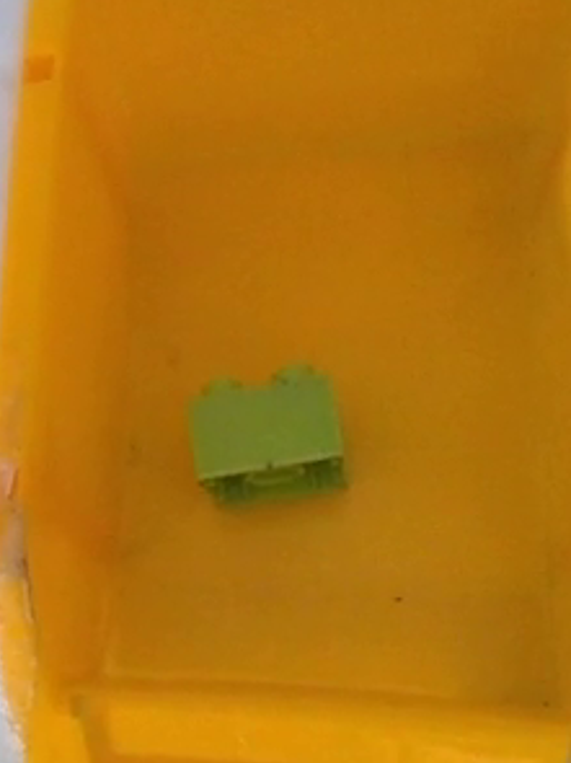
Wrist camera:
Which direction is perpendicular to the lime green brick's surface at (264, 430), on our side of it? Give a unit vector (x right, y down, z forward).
x=-0.04, y=-0.46, z=-0.88
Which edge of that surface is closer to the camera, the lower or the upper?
Lower
